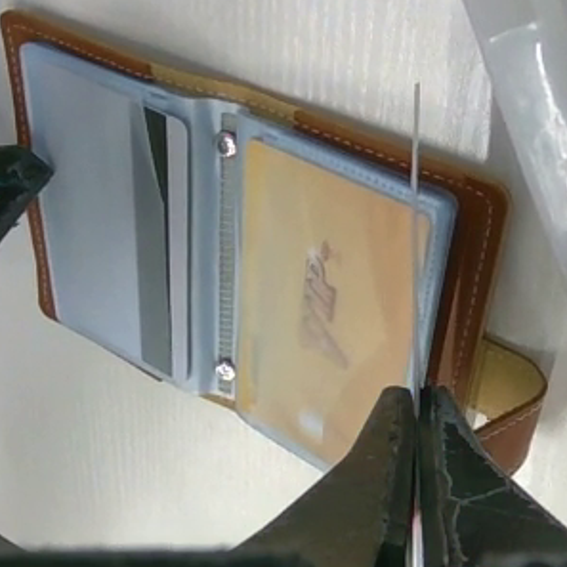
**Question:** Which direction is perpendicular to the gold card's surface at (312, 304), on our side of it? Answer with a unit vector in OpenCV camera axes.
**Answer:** [-0.63, 0.37, -0.68]

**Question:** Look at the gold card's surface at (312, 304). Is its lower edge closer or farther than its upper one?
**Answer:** farther

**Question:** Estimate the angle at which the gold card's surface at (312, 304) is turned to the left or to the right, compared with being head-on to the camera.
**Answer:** 41 degrees left

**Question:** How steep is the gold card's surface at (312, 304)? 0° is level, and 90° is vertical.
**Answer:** 2 degrees

